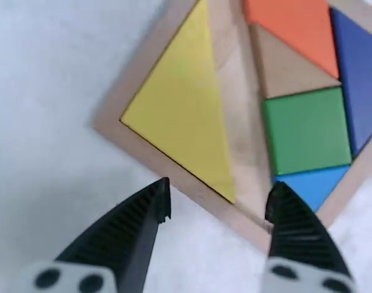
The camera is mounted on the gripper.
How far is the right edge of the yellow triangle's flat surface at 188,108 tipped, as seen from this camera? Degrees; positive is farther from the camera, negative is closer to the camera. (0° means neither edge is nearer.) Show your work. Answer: Normal (right, down, forward): x=0.00, y=0.07, z=-1.00
Result: 1
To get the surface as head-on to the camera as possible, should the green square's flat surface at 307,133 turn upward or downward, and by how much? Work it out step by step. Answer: Normal (right, down, forward): x=-0.03, y=0.07, z=-1.00
Result: turn it 1 degree upward
